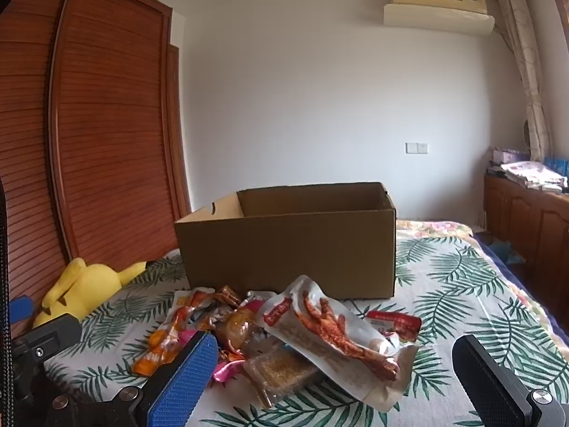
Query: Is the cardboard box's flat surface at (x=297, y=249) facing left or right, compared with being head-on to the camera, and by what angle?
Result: Left by 12°
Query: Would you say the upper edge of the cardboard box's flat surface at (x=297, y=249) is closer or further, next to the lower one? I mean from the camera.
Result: Closer
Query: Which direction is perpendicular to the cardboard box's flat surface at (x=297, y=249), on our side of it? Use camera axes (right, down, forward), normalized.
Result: (-0.24, 0.29, -0.93)
